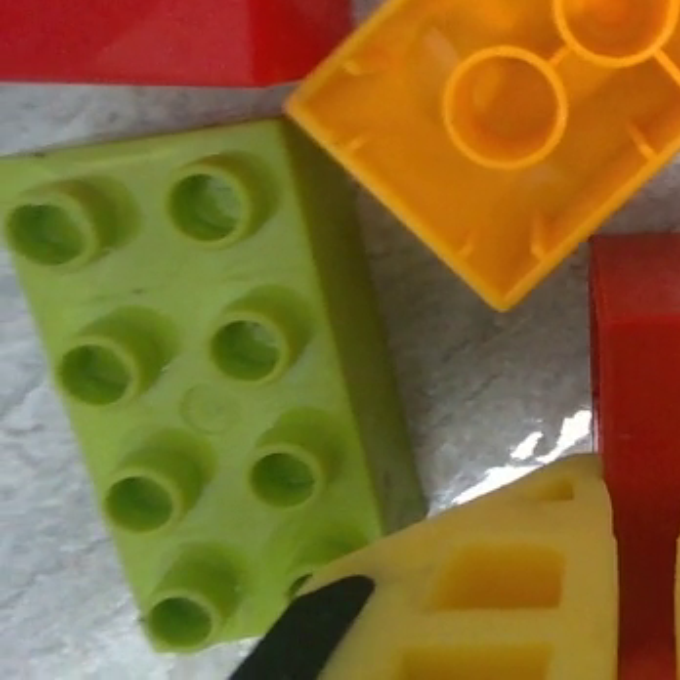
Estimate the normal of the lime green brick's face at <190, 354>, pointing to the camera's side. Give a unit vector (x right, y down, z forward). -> (-0.25, 0.39, -0.89)
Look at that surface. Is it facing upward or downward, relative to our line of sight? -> Down.
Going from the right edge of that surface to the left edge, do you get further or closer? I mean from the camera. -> Further.
